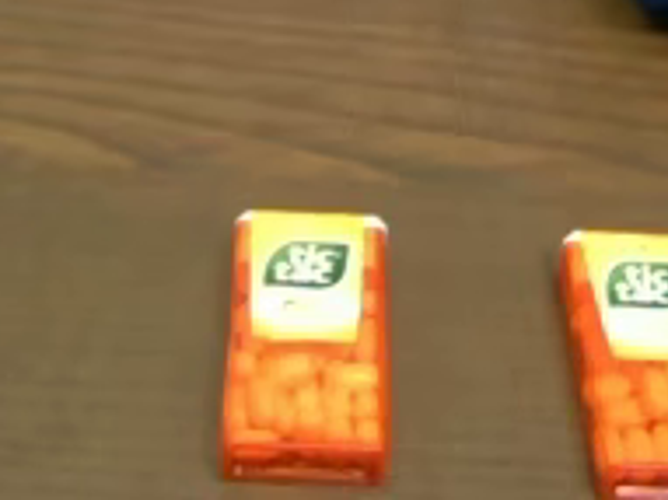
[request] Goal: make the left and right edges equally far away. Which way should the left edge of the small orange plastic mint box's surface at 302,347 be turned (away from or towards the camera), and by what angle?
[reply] turn it away from the camera by 3°
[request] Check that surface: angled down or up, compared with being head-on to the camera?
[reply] up
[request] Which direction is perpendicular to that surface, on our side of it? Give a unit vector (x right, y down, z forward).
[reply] [0.06, -0.57, -0.82]
